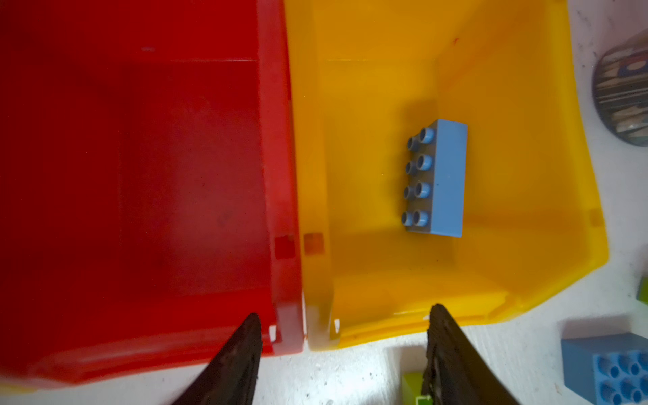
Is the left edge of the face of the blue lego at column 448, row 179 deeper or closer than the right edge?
closer
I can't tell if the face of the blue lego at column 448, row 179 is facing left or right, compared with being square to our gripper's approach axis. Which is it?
right
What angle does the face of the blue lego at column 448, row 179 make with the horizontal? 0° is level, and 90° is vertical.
2°
